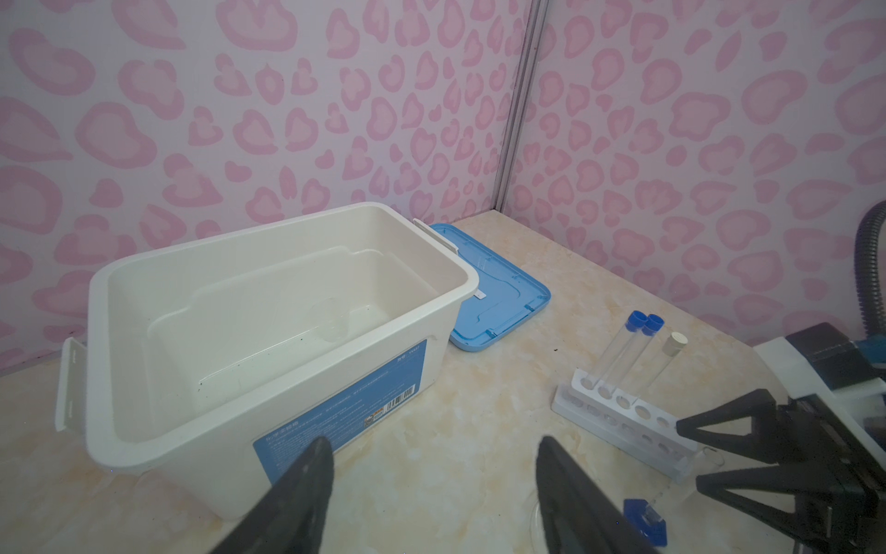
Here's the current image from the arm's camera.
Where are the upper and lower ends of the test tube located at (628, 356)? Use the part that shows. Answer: (658, 316) and (600, 394)
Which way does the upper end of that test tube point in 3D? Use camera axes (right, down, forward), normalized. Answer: (0.16, -0.79, -0.59)
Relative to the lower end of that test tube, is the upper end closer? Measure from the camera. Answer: yes
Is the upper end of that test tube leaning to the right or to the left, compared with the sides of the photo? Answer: to the right
